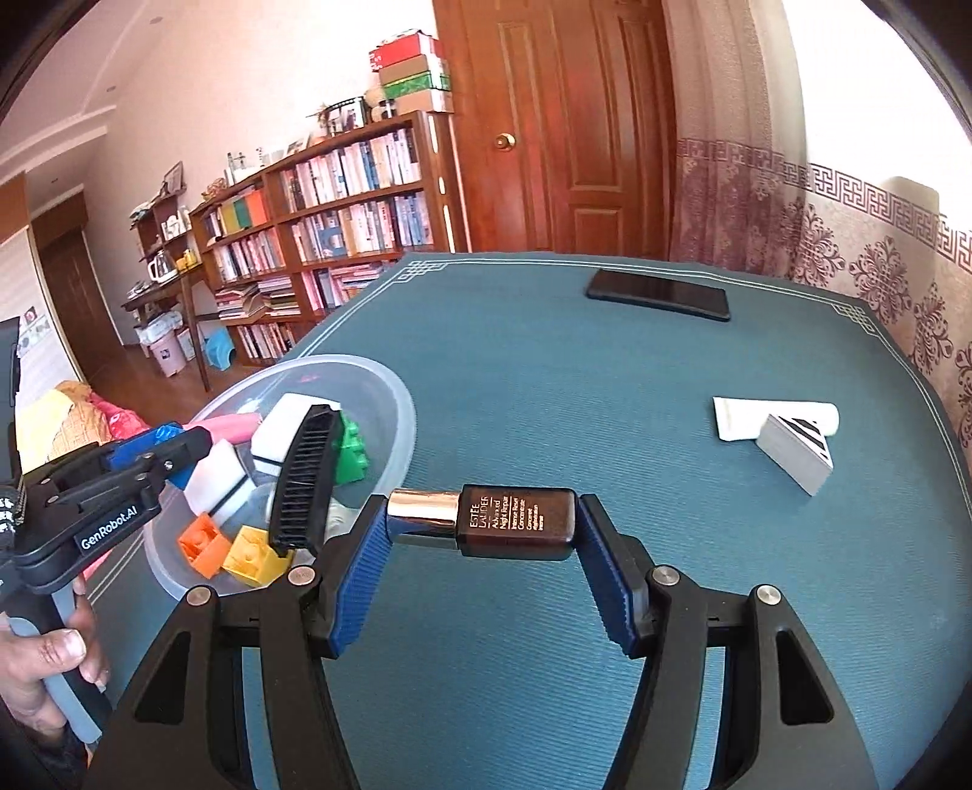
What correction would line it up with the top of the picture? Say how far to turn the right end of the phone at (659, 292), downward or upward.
Turn it up by 10°

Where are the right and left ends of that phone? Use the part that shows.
(731, 307) and (586, 282)

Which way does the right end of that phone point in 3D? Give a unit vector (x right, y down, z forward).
(0.89, 0.20, -0.42)

